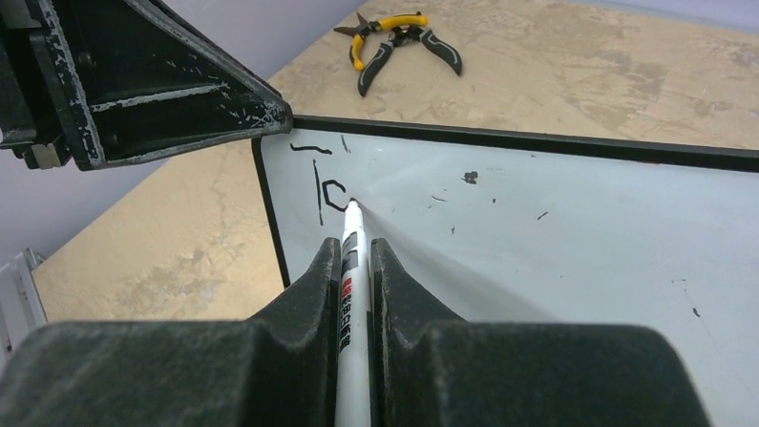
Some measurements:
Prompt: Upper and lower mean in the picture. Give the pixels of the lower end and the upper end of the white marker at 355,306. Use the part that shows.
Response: 354,426 and 355,199

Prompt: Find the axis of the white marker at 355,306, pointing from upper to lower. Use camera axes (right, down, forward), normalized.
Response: (0.05, 0.37, -0.93)

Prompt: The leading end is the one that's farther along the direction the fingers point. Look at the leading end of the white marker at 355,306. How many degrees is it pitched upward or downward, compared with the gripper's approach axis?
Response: down by 26 deg

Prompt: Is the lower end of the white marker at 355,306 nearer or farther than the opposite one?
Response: nearer

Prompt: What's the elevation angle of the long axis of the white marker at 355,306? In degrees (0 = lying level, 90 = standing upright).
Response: 32 deg

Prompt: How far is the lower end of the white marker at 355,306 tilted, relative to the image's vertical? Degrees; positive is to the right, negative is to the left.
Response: 0

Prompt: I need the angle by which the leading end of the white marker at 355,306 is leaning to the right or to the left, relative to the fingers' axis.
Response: left by 1 deg

